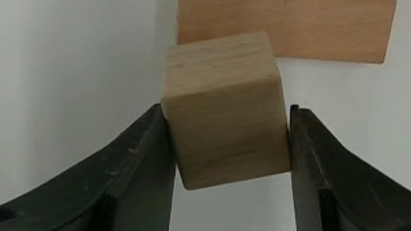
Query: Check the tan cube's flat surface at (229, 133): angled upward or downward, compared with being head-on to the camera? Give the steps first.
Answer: Normal (right, down, forward): (0.02, 0.48, -0.88)
Result: downward
